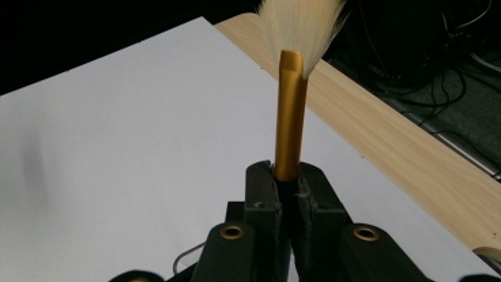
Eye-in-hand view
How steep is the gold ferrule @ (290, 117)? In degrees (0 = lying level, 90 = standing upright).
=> 61 degrees
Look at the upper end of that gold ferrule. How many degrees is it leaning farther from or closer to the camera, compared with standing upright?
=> Farther by 28 degrees
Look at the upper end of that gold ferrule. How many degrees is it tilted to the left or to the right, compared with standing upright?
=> Right by 4 degrees
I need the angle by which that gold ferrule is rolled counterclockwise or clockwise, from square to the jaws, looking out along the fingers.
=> 0 degrees
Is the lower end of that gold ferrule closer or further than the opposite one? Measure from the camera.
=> Further
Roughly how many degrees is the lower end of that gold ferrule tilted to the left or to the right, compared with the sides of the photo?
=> Left by 3 degrees
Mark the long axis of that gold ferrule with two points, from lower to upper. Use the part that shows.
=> (287, 180) and (294, 51)
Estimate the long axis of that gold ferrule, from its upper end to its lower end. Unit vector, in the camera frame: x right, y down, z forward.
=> x=0.00, y=0.93, z=0.36
